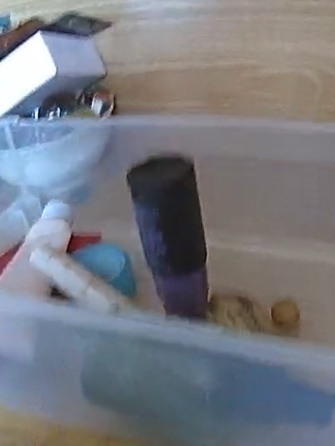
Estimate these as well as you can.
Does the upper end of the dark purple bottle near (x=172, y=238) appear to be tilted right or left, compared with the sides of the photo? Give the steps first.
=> Ends: upper (x=155, y=156); lower (x=190, y=321)
Result: Left
